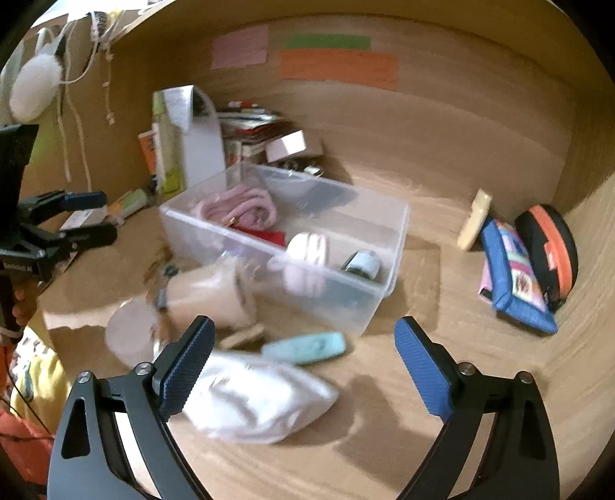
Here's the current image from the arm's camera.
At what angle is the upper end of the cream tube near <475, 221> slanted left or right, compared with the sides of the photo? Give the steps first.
Ends: upper <486, 191>; lower <461, 250>
Result: 24° right
